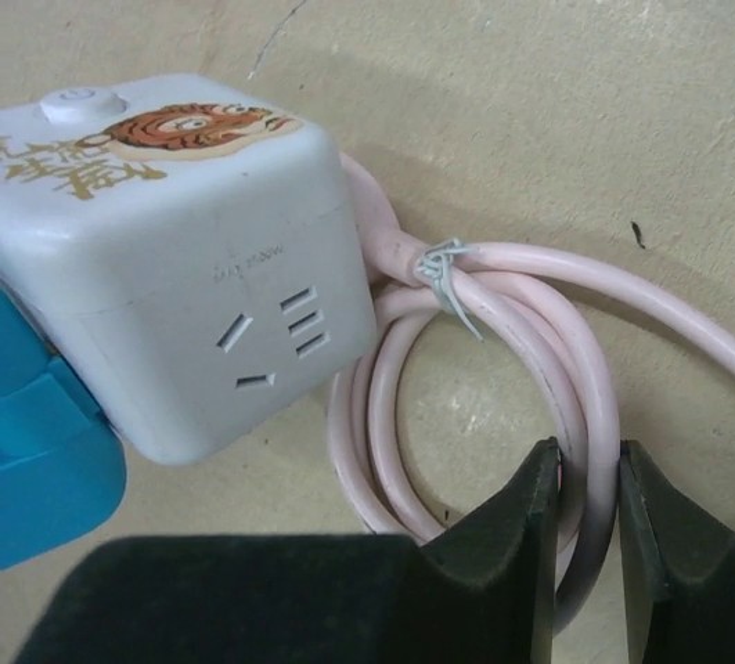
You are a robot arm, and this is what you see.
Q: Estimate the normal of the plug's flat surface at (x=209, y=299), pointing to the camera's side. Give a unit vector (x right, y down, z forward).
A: [0.56, 0.37, -0.74]
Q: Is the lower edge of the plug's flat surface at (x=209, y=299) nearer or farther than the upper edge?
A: Farther.
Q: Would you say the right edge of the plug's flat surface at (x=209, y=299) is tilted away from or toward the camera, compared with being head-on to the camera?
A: Away from the camera.
